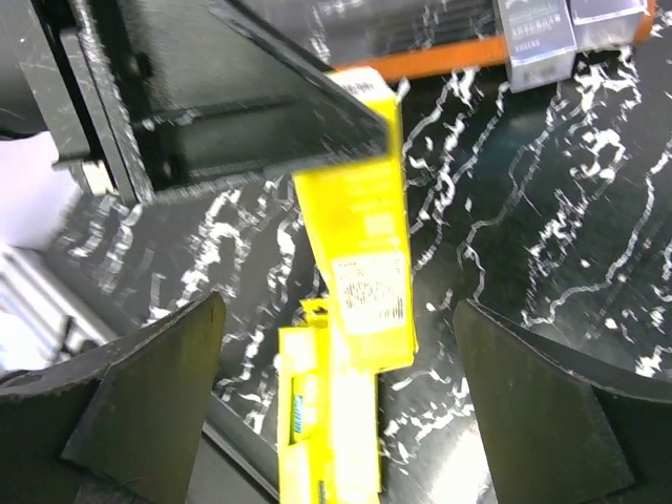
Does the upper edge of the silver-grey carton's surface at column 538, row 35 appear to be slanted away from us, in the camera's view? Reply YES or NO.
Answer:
YES
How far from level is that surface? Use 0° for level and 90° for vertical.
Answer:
1 deg
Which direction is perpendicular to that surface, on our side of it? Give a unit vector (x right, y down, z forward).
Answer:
[-0.38, -0.13, -0.92]
